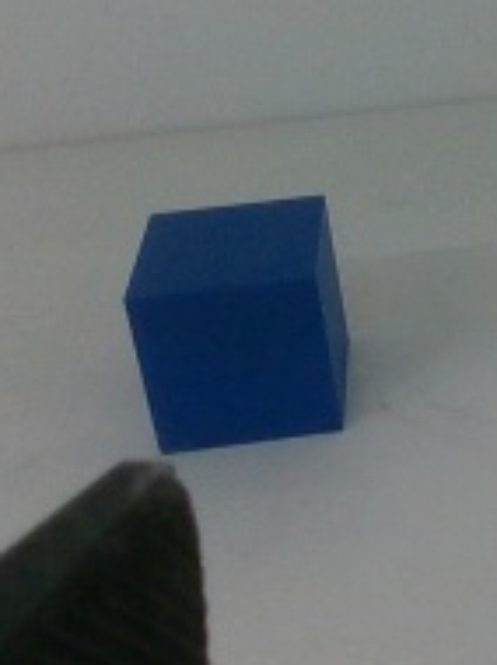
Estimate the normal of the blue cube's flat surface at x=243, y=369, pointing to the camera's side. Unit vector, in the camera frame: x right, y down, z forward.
[-0.02, 0.54, -0.84]
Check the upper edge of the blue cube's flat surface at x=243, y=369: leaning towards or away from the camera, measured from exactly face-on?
Towards
